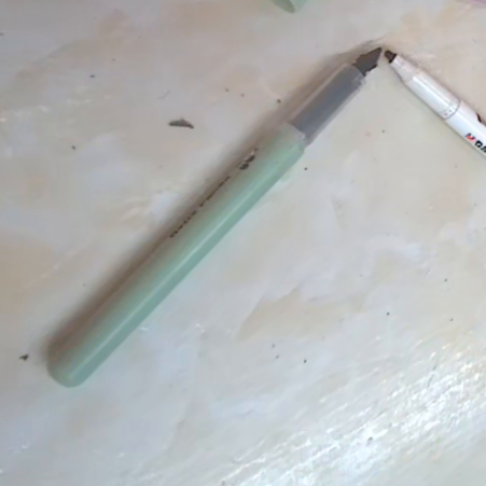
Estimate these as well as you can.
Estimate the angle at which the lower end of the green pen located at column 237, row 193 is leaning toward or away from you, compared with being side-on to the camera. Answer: toward by 7 degrees
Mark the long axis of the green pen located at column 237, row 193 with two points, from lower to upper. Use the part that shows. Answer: column 55, row 379 and column 380, row 47
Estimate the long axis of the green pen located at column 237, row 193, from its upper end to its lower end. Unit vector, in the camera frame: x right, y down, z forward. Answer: [-0.67, 0.74, -0.08]
